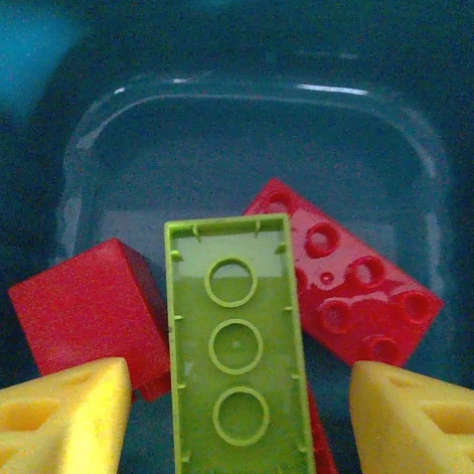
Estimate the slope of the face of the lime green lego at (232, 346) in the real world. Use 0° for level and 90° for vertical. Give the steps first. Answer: Normal (right, down, forward): [0.01, -0.21, -0.98]
Up: [-0.01, -0.18, -0.98]
Result: 2°
